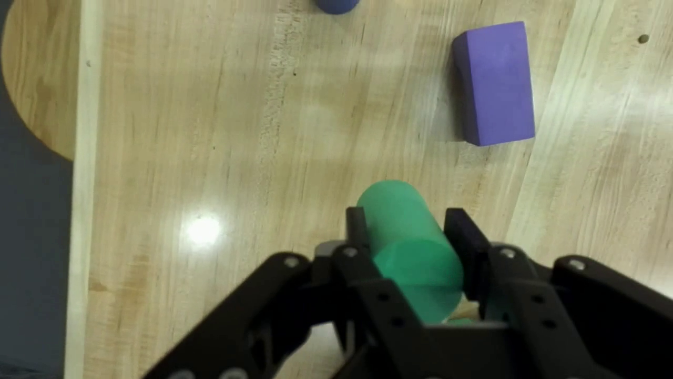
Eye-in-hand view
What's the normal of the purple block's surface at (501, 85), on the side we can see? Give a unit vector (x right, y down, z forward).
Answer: x=-0.08, y=0.18, z=-0.98
